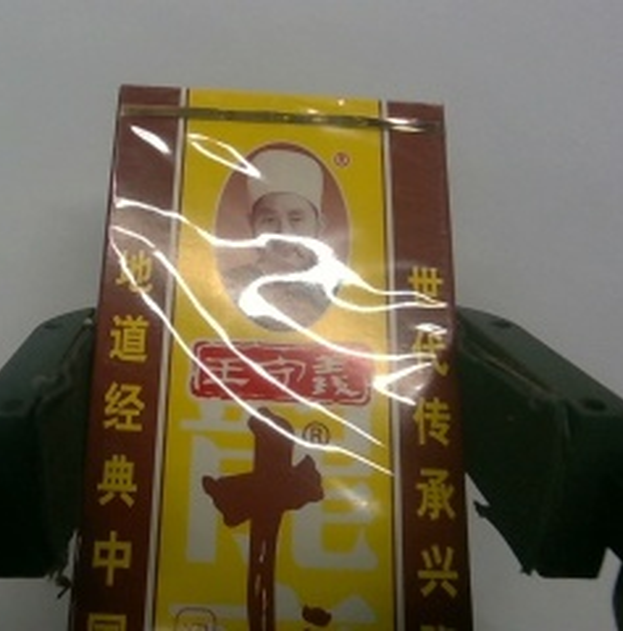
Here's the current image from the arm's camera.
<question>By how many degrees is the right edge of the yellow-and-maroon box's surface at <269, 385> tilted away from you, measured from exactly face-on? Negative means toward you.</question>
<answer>6</answer>
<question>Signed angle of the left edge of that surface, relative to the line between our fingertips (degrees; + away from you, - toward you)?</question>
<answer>-1</answer>
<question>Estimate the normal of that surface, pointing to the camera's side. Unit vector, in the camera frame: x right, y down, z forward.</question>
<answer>x=0.17, y=-0.23, z=-0.96</answer>
